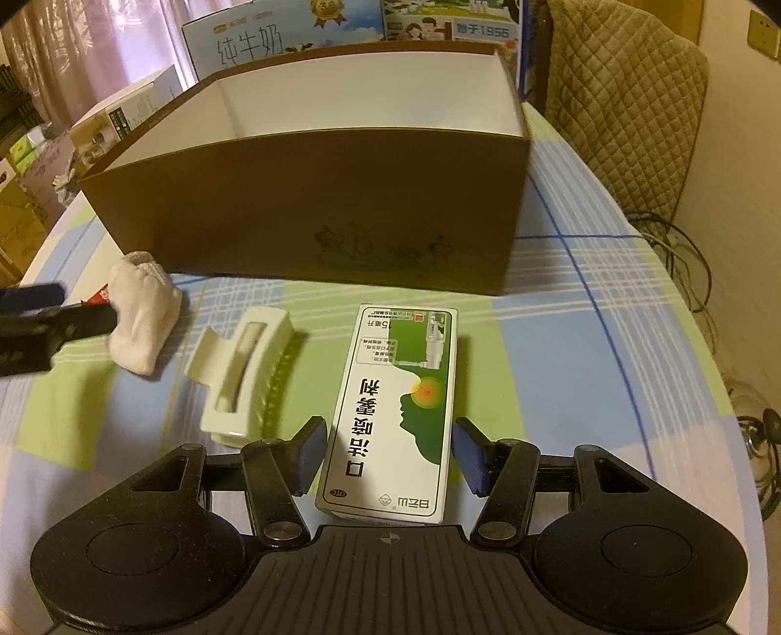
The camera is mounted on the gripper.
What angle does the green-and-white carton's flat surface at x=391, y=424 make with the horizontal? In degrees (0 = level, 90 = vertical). 1 degree.
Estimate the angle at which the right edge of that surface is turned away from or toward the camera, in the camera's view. 6 degrees toward.
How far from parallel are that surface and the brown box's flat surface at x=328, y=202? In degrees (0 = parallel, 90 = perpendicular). 90 degrees.
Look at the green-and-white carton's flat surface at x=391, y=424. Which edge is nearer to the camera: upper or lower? Lower.
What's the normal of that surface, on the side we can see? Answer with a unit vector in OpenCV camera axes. [-0.10, -0.58, -0.81]
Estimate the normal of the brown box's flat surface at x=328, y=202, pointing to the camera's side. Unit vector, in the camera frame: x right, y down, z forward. [-0.19, 0.81, -0.56]
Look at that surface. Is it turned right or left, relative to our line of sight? Left.
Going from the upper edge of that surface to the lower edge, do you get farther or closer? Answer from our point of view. Farther.
